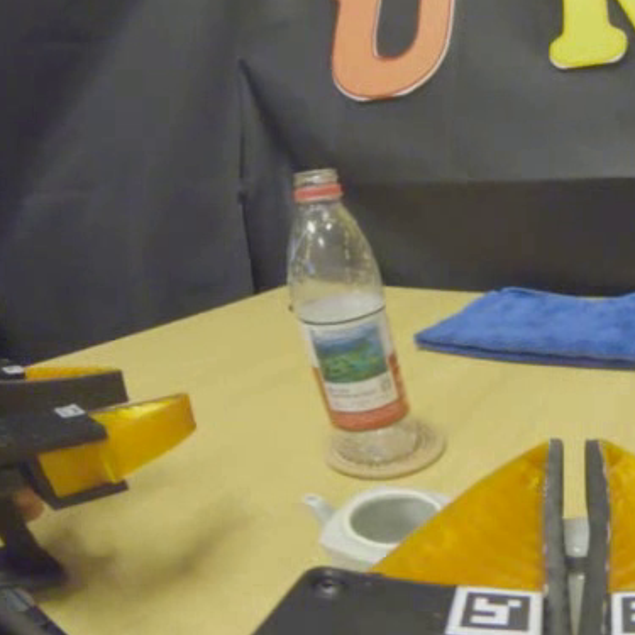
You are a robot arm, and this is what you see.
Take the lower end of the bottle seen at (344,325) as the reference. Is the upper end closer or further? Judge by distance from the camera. closer
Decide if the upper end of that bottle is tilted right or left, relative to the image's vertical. left
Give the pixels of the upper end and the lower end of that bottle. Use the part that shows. (311,170) and (392,476)
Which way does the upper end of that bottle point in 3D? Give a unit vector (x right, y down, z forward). (-0.22, -0.95, -0.21)
